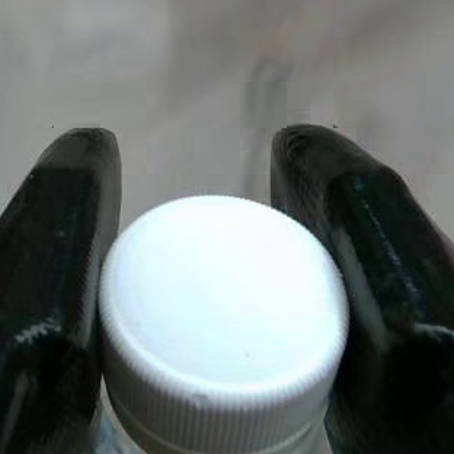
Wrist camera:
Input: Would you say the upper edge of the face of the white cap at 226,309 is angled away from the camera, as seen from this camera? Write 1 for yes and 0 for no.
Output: 1
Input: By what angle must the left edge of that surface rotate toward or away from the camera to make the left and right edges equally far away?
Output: Turn it away from the camera by 2 degrees.
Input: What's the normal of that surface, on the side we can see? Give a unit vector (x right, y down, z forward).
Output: [0.03, -0.61, -0.79]
